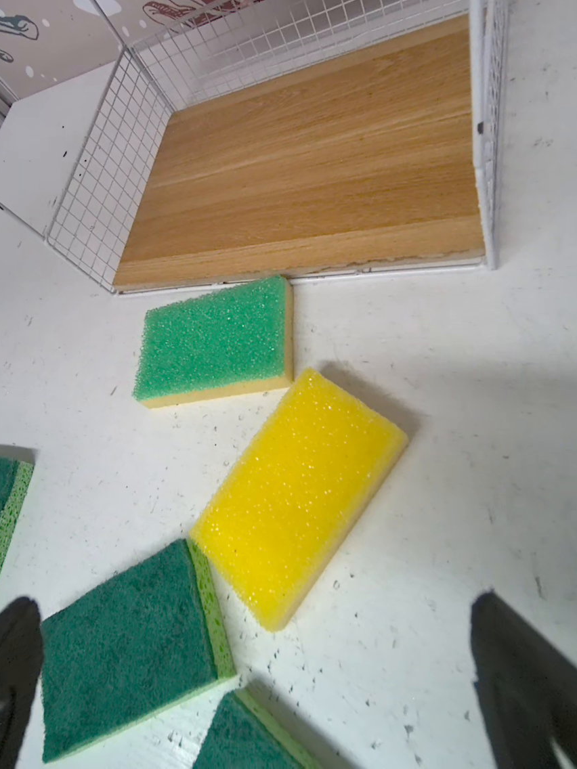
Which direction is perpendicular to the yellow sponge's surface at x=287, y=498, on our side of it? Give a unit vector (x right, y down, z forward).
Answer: (-0.38, -0.34, -0.86)
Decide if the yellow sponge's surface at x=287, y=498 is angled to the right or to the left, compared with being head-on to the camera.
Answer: Left.
